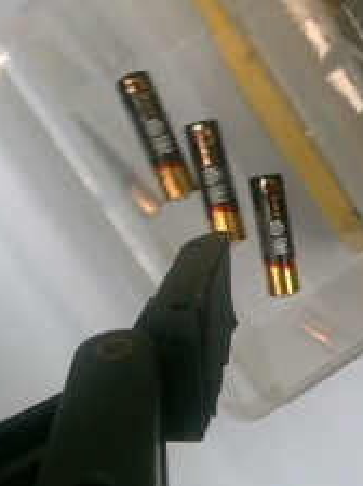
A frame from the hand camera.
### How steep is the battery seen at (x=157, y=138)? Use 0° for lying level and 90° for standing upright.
1°.

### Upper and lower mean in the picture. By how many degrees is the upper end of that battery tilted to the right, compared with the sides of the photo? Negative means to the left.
-24

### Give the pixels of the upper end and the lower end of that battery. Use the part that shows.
(x=129, y=74) and (x=183, y=197)

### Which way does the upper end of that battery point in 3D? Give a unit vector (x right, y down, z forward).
x=-0.40, y=-0.91, z=-0.03

